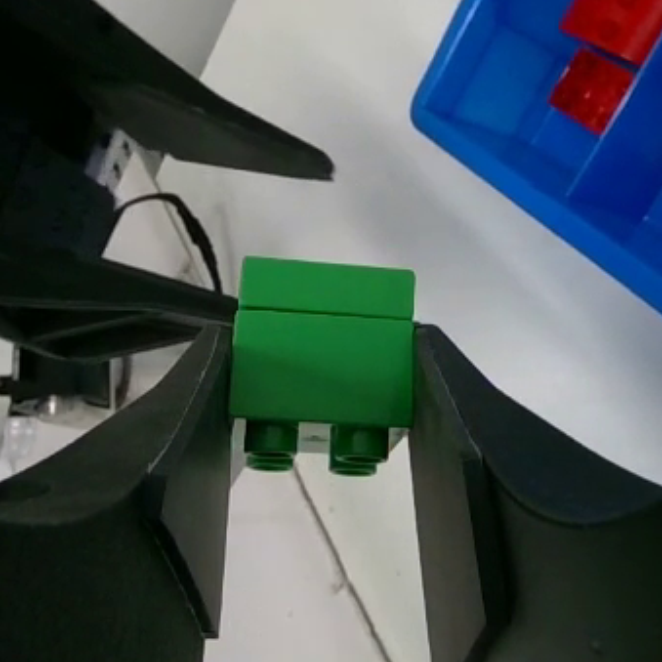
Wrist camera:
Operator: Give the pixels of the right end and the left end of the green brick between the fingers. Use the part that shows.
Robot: <414, 295> and <239, 283>
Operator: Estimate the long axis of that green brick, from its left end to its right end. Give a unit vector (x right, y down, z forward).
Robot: (1.00, 0.07, 0.05)
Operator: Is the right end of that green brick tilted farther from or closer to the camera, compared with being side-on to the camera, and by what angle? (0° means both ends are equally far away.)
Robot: farther by 2 degrees
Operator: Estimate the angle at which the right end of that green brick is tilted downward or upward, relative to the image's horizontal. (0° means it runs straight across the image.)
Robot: down by 4 degrees
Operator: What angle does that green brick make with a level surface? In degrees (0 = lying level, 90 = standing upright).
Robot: 55 degrees
